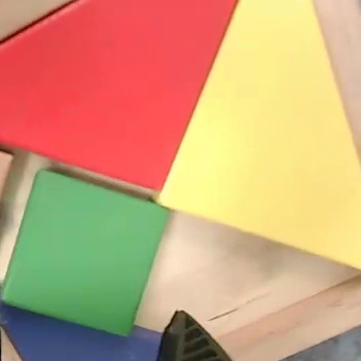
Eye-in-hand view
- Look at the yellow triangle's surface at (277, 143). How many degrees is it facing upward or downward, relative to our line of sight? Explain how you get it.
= Normal (right, down, forward): [0.30, 0.14, -0.95]
Result: down by 5 degrees
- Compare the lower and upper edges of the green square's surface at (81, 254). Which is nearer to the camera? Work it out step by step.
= Normal (right, down, forward): [0.29, 0.11, -0.95]
Result: upper
